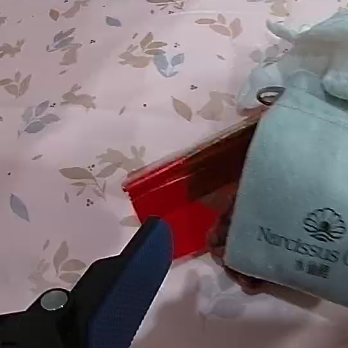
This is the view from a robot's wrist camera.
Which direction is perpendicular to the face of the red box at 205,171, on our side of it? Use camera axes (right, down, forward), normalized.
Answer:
x=0.10, y=0.43, z=-0.90
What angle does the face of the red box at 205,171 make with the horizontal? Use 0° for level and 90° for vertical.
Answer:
57 degrees.
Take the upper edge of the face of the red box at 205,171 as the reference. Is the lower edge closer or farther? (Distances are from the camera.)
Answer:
Farther.
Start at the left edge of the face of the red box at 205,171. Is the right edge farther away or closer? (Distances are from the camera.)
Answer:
Farther away.
